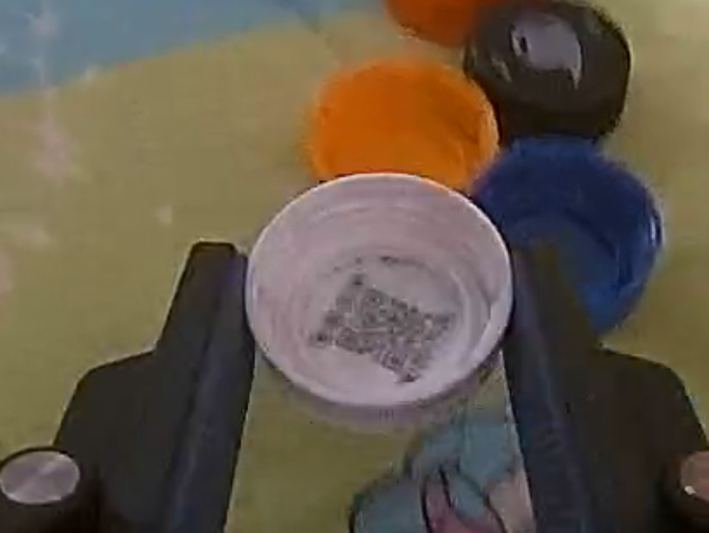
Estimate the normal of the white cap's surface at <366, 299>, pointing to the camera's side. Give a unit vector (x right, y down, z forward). x=0.03, y=-0.26, z=-0.97
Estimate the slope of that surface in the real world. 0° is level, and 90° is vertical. 18 degrees
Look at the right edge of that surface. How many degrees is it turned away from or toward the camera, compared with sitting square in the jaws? 3 degrees away
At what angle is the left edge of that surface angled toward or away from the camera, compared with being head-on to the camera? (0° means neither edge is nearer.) 3 degrees toward
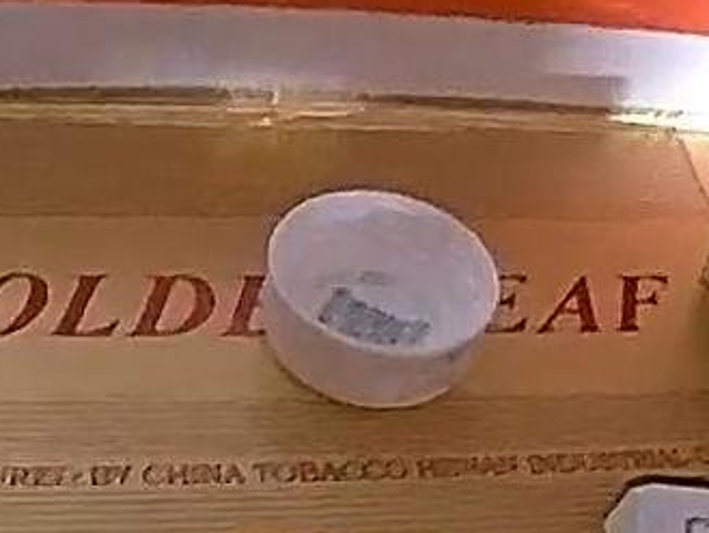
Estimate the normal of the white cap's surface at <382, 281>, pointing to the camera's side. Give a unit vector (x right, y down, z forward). x=0.20, y=-0.64, z=-0.74
